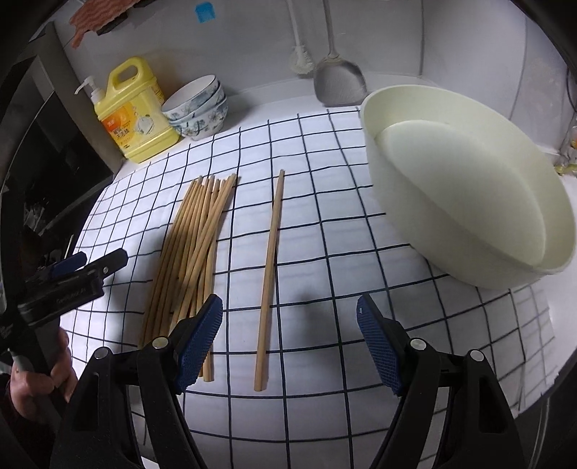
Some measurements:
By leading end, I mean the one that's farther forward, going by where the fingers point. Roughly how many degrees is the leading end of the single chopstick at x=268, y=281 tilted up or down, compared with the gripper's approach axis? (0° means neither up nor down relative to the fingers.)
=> 46° up
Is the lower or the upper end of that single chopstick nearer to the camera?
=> The lower end
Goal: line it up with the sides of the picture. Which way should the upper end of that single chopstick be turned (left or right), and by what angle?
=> Turn it 6° left
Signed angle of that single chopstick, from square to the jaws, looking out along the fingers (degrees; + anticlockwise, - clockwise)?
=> -5
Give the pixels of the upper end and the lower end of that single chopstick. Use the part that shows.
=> x=281, y=169 and x=259, y=391
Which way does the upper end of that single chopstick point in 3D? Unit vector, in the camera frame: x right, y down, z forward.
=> x=0.06, y=-0.85, z=0.52
